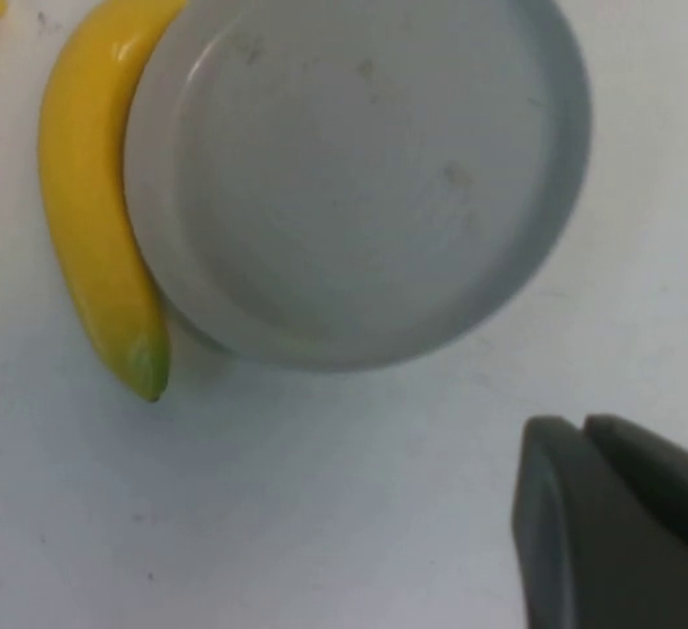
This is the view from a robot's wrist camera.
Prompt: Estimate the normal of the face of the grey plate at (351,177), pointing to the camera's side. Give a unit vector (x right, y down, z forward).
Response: [-0.25, -0.16, -0.96]

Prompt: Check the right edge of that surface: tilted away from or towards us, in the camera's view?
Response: Towards.

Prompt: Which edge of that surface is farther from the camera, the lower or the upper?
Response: Upper.

